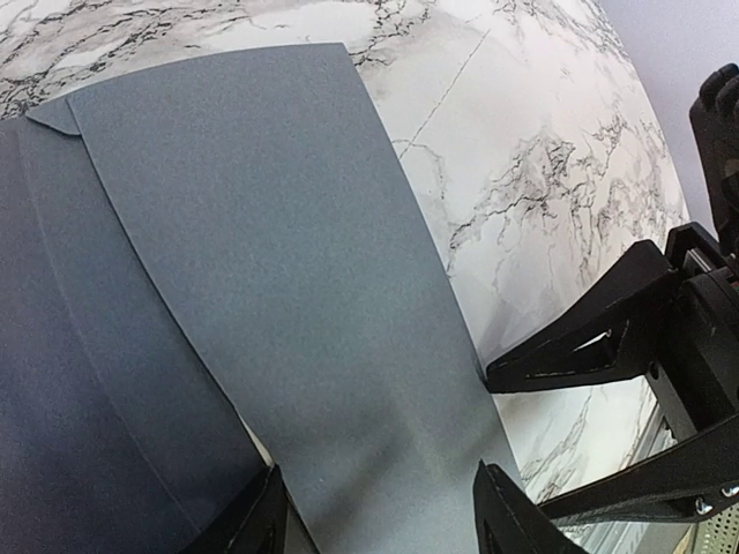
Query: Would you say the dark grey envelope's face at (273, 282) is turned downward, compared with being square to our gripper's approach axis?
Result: Nope.
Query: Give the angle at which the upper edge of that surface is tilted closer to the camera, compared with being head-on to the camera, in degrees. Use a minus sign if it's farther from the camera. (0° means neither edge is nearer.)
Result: -8
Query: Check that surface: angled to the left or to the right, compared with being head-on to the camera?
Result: Right.
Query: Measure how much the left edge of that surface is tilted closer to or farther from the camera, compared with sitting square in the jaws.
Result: 33 degrees closer.
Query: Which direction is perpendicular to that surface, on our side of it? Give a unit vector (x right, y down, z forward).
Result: (0.52, -0.14, -0.84)
